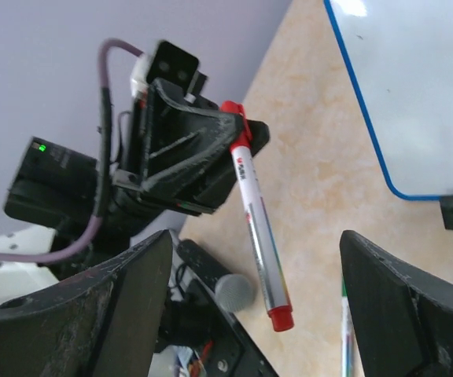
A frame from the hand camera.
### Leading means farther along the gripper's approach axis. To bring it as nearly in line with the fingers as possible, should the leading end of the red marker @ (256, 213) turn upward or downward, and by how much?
turn it down by 3°

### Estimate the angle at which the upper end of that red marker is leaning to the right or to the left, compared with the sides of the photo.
left by 13°

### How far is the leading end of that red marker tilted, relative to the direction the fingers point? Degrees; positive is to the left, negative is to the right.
11

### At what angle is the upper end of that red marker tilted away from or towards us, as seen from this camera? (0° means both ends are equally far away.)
away by 37°

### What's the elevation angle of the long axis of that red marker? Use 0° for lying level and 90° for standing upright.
5°

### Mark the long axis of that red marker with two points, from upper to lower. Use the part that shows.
(231, 99) and (283, 331)

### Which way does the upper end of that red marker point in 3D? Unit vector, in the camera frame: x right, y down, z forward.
[-0.13, -0.78, 0.61]

